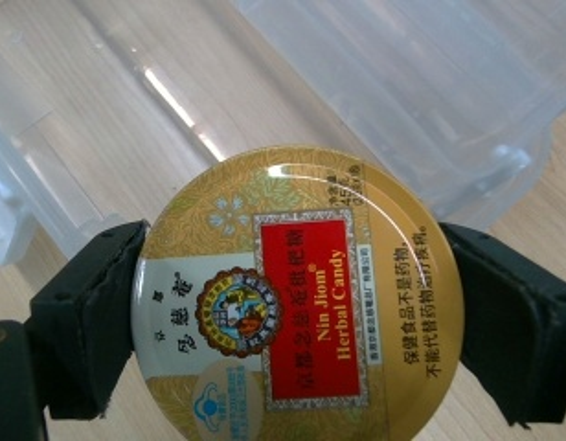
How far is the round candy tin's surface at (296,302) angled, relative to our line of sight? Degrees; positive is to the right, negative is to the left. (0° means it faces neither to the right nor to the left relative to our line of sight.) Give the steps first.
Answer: Normal (right, down, forward): (0.04, -0.12, -0.99)
Result: 4
